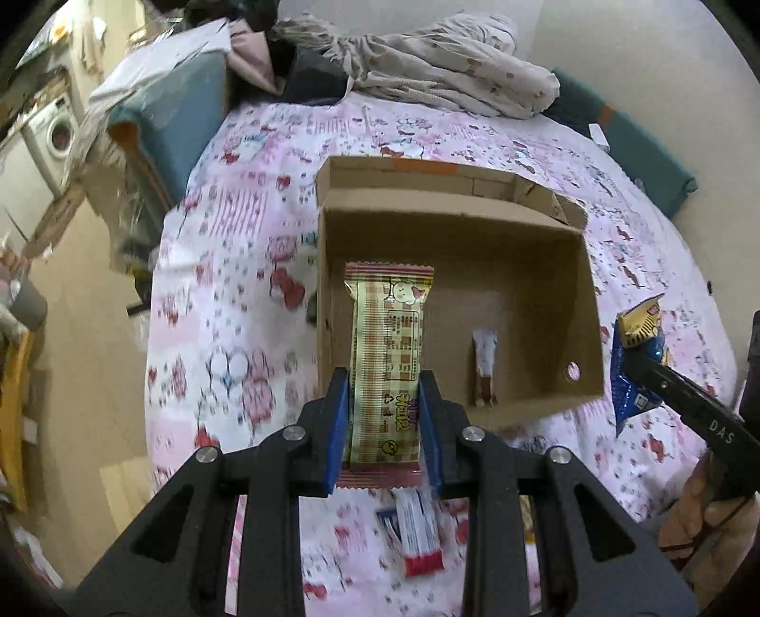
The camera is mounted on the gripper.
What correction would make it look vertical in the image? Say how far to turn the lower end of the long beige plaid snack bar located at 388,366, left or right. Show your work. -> Ends: lower 380,468; upper 394,263
Result: turn it right by 4 deg
